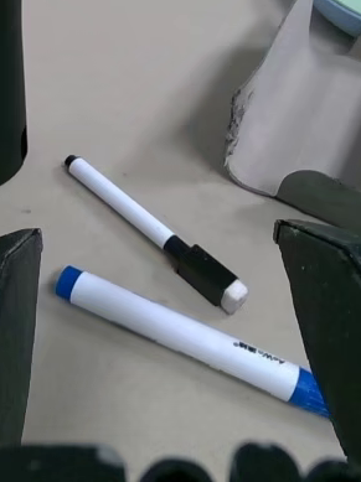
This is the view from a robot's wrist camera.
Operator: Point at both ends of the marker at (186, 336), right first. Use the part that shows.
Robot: (332, 402) and (58, 278)
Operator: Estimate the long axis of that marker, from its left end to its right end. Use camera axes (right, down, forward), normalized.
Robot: x=0.92, y=0.37, z=-0.09
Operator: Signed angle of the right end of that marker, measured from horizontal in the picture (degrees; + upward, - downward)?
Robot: -24
